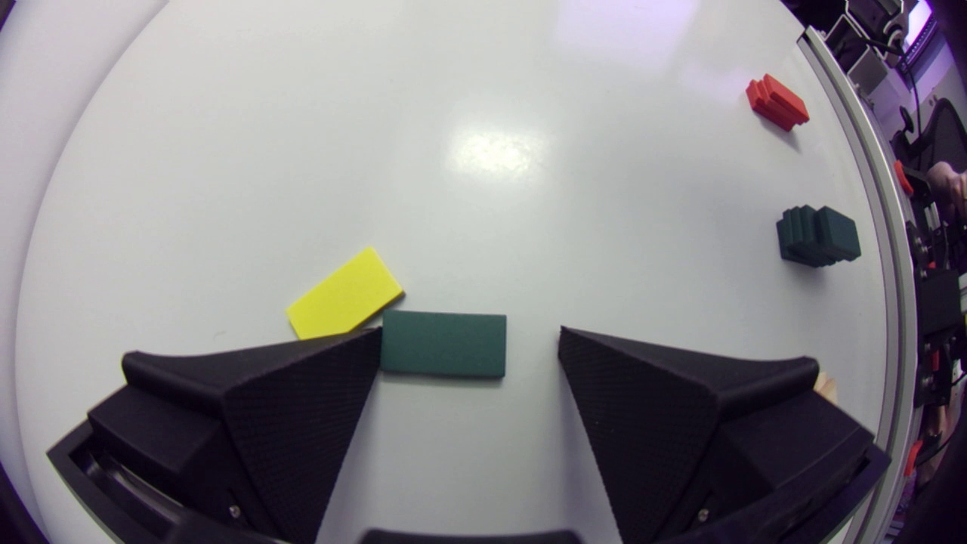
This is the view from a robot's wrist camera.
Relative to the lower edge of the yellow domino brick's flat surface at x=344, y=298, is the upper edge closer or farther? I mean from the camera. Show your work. Normal (right, down, forward): x=0.07, y=-0.24, z=-0.97
Result: Farther.
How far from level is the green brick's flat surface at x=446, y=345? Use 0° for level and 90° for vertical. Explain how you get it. Normal (right, down, forward): x=0.06, y=-0.24, z=-0.97
Up: x=0.05, y=-0.26, z=-0.97
Result: 1 degree.
